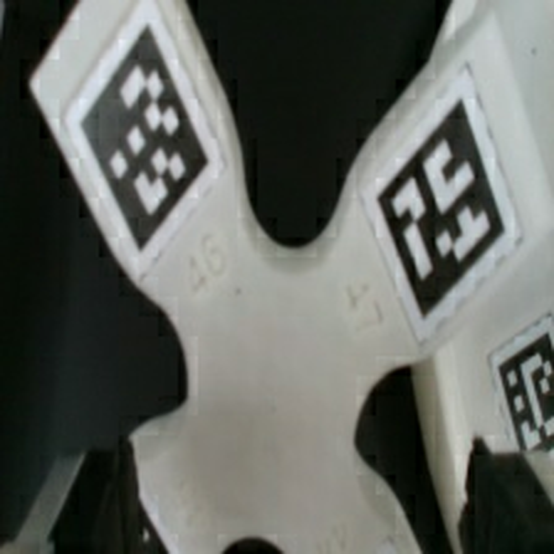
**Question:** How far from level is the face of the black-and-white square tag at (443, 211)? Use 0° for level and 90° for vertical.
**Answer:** 32 deg.

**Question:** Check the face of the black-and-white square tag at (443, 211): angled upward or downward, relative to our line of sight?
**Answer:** Down.

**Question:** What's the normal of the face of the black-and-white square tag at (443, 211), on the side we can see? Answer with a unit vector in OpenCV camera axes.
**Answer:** [-0.04, 0.31, -0.95]

